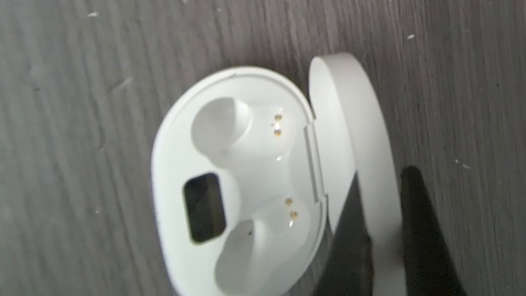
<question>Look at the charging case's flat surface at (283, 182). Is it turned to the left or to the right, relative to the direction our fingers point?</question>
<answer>right</answer>
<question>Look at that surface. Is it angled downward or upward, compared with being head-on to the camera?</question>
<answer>down</answer>
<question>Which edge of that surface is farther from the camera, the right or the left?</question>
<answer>right</answer>
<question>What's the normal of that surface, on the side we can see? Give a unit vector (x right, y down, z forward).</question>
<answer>(0.08, 0.34, -0.94)</answer>
